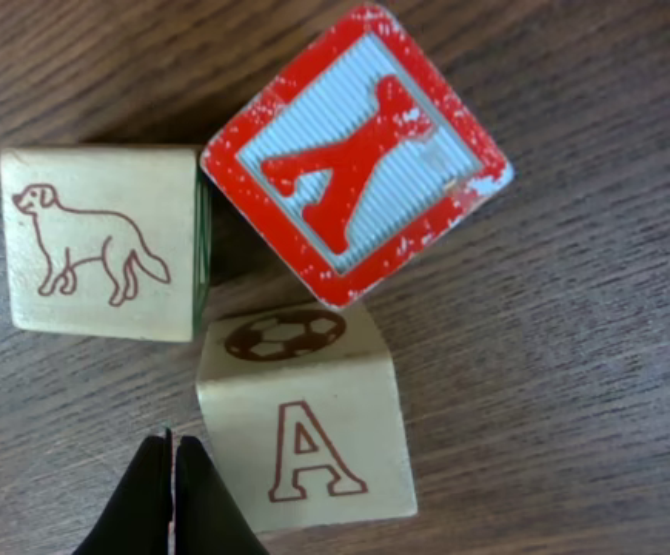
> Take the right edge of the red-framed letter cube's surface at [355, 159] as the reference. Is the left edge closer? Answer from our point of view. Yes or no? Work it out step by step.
Normal (right, down, forward): [0.13, 0.27, -0.95]
Result: Yes
